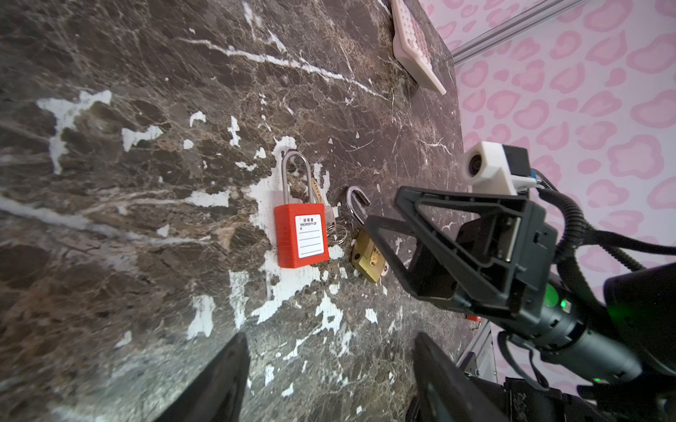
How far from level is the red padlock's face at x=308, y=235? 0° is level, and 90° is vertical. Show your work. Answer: Normal (right, down, forward): x=0.75, y=-0.12, z=-0.66
Up: x=0.75, y=-0.11, z=-0.65
Result: 1 degree
